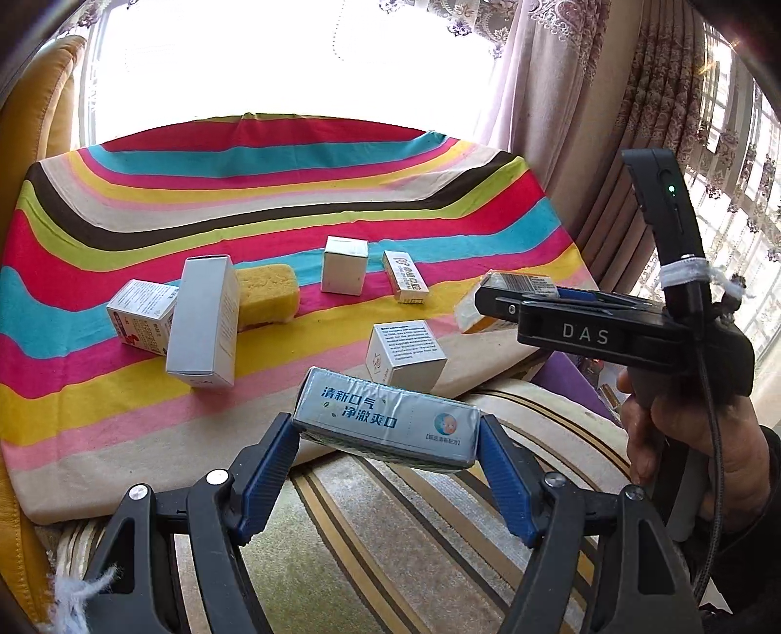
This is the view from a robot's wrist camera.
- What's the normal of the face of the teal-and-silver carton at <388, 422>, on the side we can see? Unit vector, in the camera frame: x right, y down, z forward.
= (0.06, -0.52, -0.85)
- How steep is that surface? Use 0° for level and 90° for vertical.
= 20 degrees
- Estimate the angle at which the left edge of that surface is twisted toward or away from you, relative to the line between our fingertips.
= 2 degrees toward me
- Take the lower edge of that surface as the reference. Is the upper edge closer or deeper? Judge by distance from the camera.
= deeper
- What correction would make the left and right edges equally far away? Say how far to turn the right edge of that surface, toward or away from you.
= turn it 3 degrees toward me
